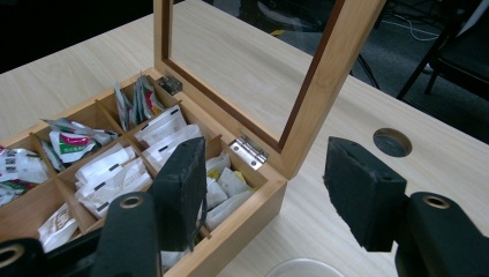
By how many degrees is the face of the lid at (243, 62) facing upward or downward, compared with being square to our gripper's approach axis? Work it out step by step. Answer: Normal (right, down, forward): (-0.67, 0.28, -0.69)
Fingers: (-0.01, -0.31, 0.95)
Result: 5 deg down.
